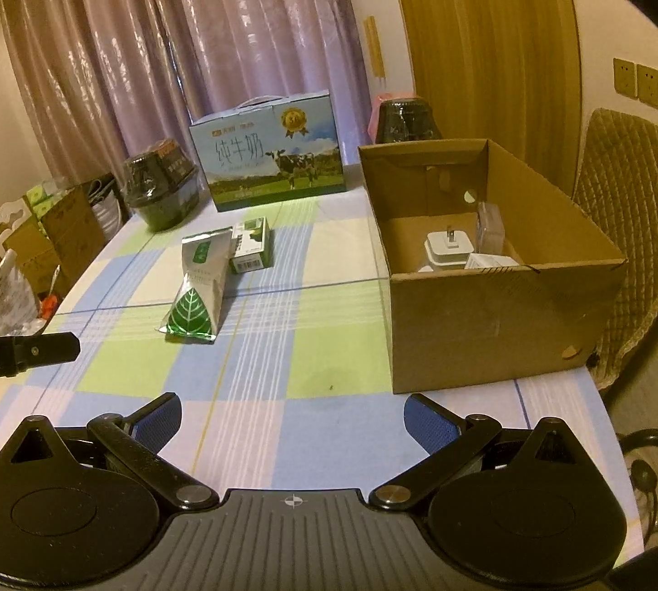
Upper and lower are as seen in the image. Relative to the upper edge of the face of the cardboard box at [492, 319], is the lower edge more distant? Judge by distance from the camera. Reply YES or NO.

YES

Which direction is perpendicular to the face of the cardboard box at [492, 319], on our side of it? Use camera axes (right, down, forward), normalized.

[-0.02, 0.63, -0.78]

